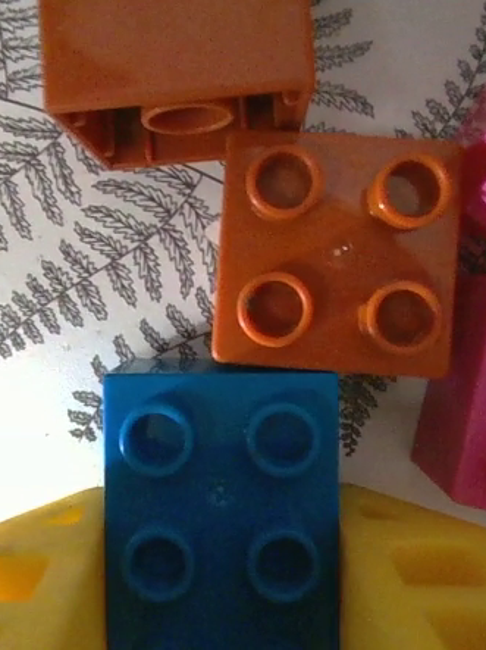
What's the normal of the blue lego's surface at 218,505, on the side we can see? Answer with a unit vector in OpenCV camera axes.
(-0.01, 0.05, -1.00)
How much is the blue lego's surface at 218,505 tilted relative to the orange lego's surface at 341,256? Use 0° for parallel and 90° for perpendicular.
2°
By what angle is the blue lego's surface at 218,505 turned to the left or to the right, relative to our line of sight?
left by 3°
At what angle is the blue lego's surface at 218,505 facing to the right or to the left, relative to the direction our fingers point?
left by 4°
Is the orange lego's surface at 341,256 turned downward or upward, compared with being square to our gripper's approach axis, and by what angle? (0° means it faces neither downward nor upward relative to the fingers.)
up by 26°
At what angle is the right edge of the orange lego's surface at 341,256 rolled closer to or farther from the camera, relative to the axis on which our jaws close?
closer by 5°
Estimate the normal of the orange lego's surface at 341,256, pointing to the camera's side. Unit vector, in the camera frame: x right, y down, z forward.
(-0.04, 0.03, -1.00)
